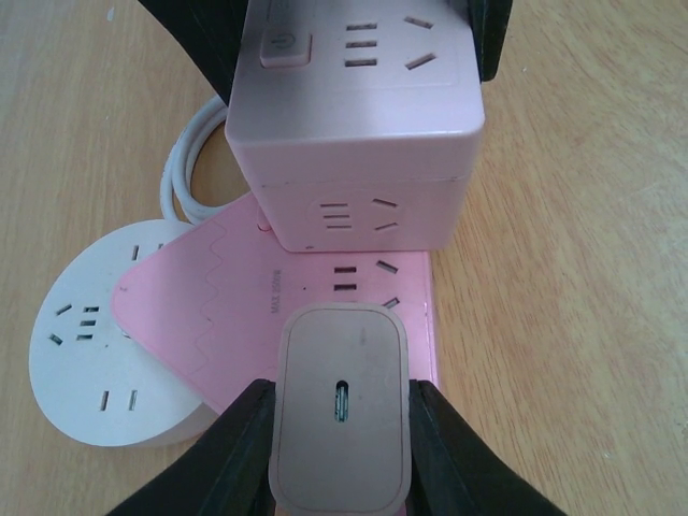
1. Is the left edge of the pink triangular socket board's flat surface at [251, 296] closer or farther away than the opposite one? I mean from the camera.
Farther away
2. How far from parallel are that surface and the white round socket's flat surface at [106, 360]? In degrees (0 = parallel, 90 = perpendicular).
1°
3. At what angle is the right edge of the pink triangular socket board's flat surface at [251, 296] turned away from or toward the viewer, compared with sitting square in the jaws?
10° toward
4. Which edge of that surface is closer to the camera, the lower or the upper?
Lower
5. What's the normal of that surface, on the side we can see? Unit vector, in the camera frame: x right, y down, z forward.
(-0.17, -0.37, -0.91)
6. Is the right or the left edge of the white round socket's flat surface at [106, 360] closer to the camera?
Right
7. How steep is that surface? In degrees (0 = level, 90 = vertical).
15°
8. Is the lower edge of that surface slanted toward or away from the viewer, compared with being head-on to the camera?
Toward
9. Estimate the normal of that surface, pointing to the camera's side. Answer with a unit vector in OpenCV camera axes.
(-0.16, -0.34, -0.92)
